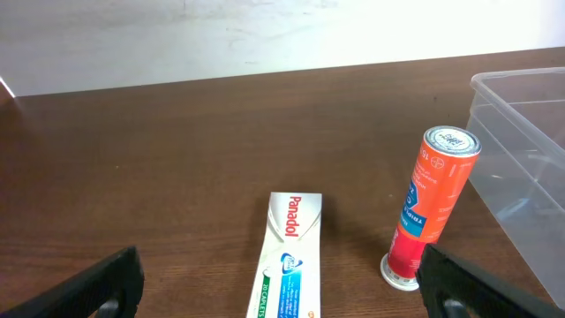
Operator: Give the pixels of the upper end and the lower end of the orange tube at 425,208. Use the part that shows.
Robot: 460,128 and 391,286
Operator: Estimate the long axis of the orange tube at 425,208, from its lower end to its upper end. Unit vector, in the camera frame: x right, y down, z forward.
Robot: [-0.05, -0.75, -0.66]
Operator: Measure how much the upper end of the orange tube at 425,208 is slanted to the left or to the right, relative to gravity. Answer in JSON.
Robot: {"direction": "right", "degrees": 3}
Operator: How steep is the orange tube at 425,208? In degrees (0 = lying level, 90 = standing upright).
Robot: 87 deg
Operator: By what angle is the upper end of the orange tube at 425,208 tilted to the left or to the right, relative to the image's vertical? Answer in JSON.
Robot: {"direction": "right", "degrees": 24}
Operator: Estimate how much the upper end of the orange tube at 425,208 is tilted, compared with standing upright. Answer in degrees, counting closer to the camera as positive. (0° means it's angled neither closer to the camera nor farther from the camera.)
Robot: 1
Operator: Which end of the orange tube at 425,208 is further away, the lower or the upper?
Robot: lower
